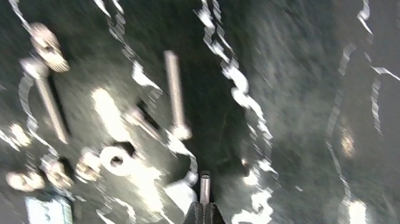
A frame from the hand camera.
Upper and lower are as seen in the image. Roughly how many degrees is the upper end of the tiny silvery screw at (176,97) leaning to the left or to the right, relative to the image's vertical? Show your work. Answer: Ends: upper (170,50); lower (181,140)
Result: To the left by 7°
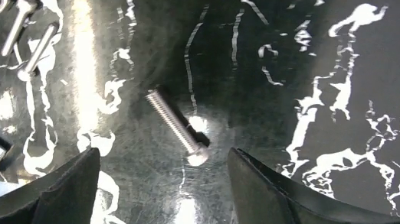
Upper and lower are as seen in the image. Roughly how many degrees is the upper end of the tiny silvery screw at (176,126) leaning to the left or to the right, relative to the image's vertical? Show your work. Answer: Ends: upper (149,91); lower (204,162)
Result: To the left by 38°
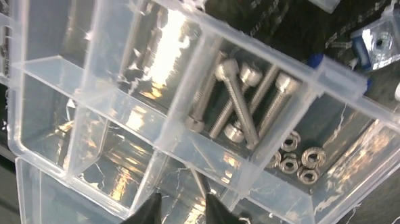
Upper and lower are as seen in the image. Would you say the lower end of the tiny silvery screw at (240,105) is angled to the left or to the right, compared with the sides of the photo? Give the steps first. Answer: Ends: lower (256,147); upper (222,61)
Result: To the right
